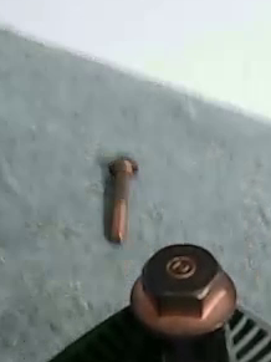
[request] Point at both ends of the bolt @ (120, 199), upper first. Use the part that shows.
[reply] (123, 156) and (118, 242)
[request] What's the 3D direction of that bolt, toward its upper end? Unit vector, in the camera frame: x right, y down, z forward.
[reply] x=0.03, y=-0.66, z=0.75
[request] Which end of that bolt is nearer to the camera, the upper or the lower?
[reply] the lower end
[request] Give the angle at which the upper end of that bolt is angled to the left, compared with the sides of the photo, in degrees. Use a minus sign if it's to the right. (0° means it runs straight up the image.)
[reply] -3
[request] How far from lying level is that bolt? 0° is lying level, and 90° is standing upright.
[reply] 2 degrees
